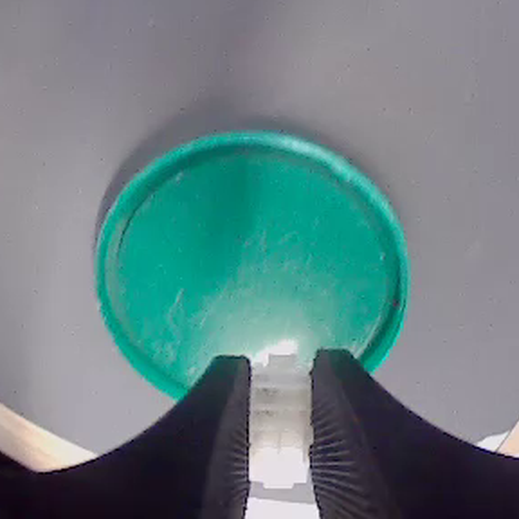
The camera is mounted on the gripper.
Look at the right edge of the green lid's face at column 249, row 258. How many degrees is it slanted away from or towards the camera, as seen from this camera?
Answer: away from the camera by 2 degrees
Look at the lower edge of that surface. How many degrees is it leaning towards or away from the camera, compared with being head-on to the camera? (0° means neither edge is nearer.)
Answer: away from the camera by 12 degrees
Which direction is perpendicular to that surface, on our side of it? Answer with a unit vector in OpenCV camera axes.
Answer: (0.06, 0.22, -0.97)
